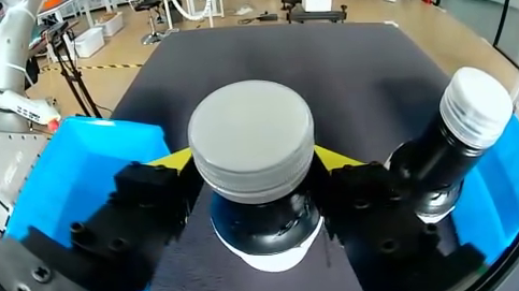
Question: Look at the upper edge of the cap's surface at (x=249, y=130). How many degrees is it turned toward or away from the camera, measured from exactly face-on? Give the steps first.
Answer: Normal (right, down, forward): (-0.03, -0.48, -0.88)
Result: Away from the camera by 32°

